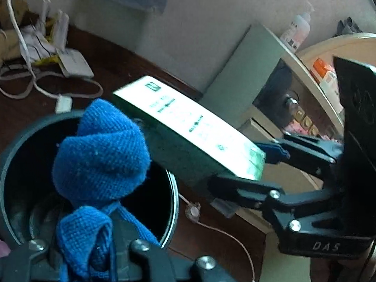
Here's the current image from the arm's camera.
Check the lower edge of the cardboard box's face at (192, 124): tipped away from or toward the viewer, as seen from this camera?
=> toward the viewer
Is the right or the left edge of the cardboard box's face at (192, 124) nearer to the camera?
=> the left edge
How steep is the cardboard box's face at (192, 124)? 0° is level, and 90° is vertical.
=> 12°
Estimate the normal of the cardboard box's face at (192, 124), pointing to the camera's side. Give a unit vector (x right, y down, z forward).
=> [0.41, -0.69, -0.60]
